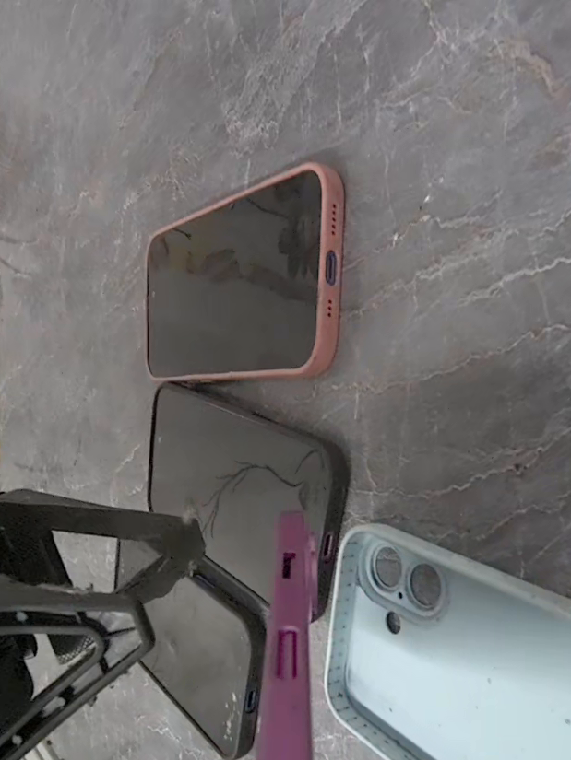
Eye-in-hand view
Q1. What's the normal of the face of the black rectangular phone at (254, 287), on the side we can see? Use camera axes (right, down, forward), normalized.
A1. [-0.79, -0.06, -0.62]

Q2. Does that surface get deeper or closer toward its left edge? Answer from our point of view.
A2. deeper

